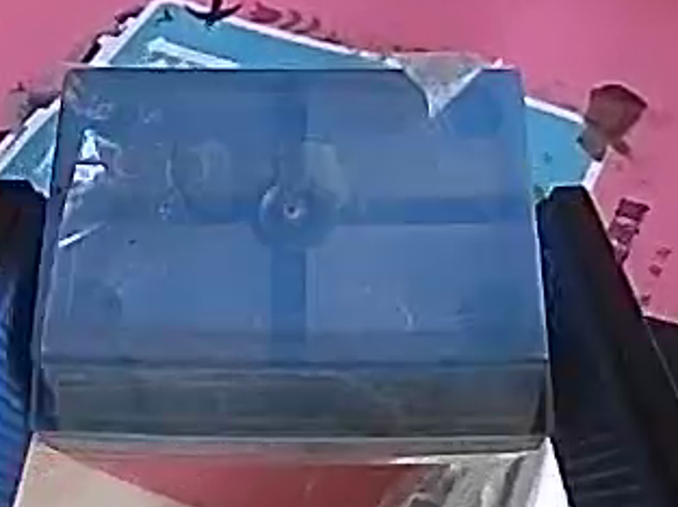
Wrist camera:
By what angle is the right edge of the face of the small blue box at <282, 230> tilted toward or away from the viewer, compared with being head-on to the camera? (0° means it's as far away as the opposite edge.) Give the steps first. Normal (right, down, forward): (-0.07, -0.49, -0.87)
Result: Toward by 7°
